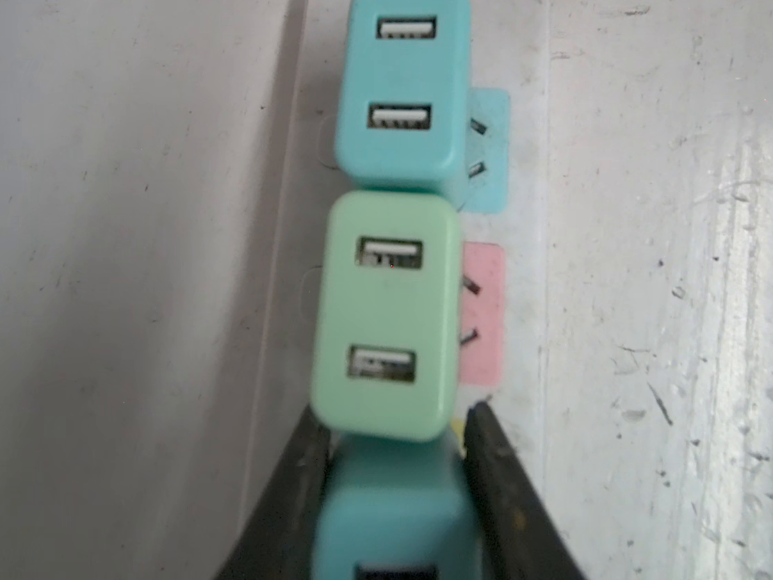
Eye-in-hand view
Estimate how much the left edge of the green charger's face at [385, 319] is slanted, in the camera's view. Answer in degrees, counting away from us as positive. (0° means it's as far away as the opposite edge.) 7
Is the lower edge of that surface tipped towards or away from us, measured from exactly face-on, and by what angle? away by 6°
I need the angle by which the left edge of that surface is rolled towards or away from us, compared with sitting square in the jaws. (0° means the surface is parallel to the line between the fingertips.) away by 6°
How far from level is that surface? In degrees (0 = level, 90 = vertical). 2°
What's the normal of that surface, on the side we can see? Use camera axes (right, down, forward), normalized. [-0.12, 0.05, -0.99]
